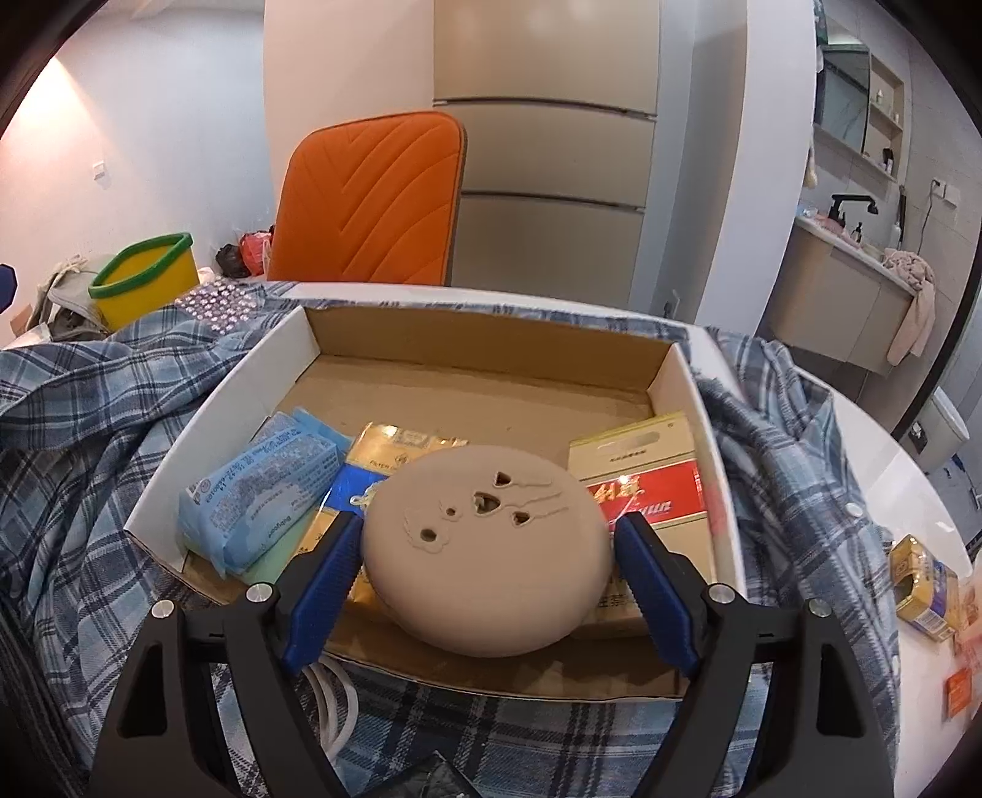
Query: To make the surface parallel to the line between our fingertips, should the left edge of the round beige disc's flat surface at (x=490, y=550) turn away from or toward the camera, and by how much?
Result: Turn it 1° away from the camera.
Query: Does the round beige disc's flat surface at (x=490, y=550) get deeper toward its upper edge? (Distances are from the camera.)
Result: Yes.
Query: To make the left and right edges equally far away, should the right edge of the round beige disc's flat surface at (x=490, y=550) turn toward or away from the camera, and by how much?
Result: Turn it 1° toward the camera.
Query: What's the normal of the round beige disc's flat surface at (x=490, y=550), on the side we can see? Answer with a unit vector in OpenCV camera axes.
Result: [0.02, -0.79, -0.62]
